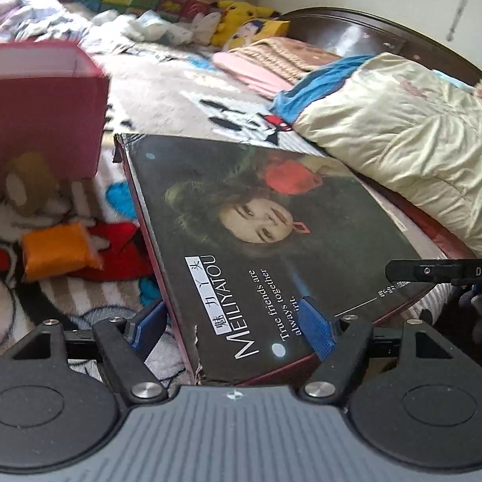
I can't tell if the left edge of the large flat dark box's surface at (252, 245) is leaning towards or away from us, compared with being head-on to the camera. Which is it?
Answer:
Towards.
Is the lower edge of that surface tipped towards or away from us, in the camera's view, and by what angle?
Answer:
Towards by 41°.
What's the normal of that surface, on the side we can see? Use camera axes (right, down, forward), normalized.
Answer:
x=0.32, y=-0.63, z=-0.71
